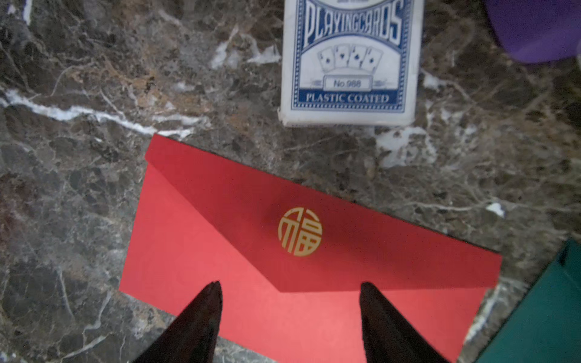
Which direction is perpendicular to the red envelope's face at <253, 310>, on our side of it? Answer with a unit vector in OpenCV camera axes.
x=-0.11, y=0.10, z=-0.99

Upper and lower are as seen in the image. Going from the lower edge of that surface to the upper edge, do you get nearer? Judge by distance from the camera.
yes

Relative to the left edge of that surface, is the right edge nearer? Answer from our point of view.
yes

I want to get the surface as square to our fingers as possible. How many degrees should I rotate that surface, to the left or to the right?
turn it 9° right

